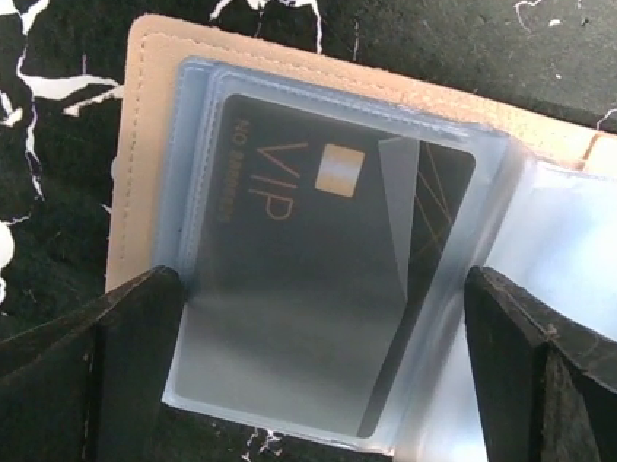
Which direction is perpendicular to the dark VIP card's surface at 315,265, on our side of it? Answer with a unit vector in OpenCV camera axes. x=-0.12, y=0.43, z=-0.90
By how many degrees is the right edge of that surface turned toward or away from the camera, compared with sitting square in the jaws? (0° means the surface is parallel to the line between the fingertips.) toward the camera by 4°
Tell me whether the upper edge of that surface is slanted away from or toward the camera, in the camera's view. toward the camera
